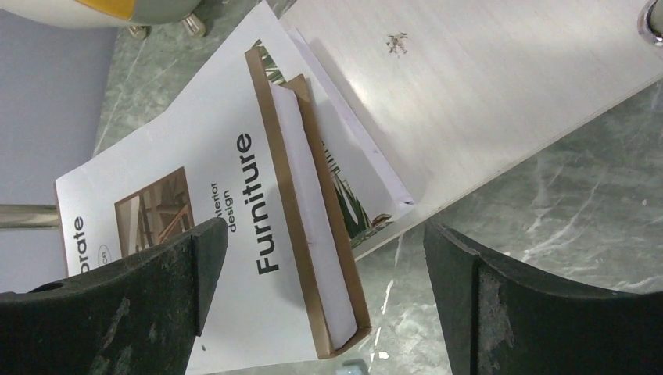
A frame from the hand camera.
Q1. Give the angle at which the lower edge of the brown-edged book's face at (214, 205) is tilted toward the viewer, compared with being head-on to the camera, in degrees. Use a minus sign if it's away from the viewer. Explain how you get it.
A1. Normal (right, down, forward): x=-0.47, y=-0.07, z=-0.88
Result: 3

